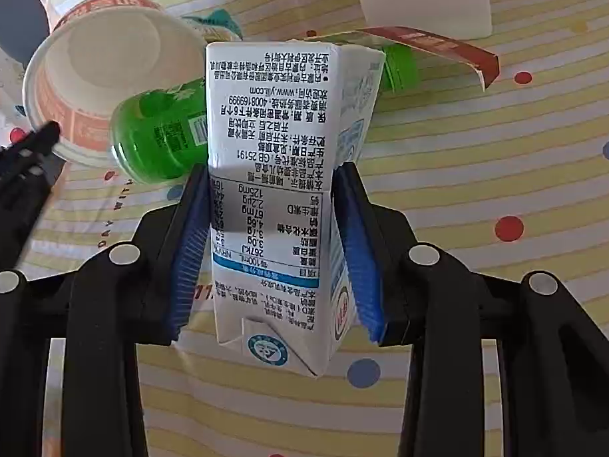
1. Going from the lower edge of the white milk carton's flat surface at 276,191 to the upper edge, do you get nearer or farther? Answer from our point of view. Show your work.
Normal (right, down, forward): [-0.30, 0.42, -0.86]
Result: Nearer
